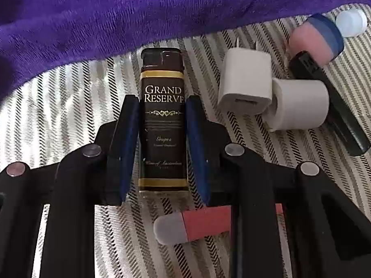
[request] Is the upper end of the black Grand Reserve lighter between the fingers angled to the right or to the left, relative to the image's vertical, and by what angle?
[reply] To the left by 3°
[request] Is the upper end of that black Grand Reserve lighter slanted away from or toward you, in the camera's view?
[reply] Away from me
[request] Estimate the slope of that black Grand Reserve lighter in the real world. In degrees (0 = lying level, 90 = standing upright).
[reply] 1°
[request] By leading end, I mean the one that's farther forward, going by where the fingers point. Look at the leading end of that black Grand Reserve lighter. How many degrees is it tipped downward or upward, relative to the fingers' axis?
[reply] Upward by 40°
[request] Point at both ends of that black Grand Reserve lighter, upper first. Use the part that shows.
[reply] (x=158, y=47) and (x=166, y=191)
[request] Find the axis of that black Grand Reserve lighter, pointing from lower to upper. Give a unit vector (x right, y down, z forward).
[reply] (-0.09, -0.98, 0.20)
